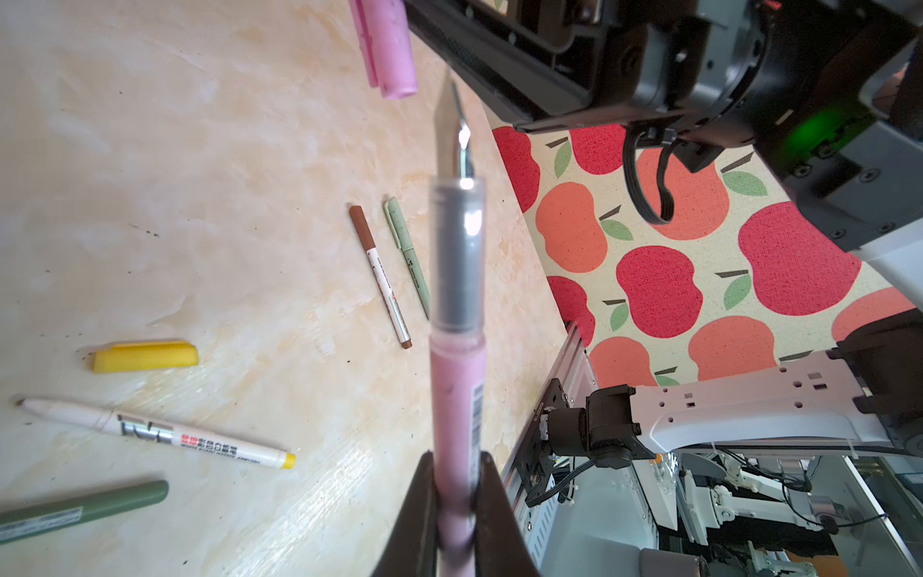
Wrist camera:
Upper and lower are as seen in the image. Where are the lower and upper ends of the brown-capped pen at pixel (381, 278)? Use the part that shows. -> (408, 348) and (353, 205)
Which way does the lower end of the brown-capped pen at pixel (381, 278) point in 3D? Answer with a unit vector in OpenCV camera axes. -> x=0.36, y=0.93, z=0.10
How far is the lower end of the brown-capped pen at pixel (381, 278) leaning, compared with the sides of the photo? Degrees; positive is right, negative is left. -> 21
